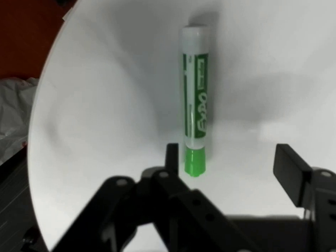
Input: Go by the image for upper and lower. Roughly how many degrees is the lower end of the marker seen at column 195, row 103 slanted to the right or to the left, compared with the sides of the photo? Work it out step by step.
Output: Ends: lower column 195, row 176; upper column 195, row 25
Result: 0°.
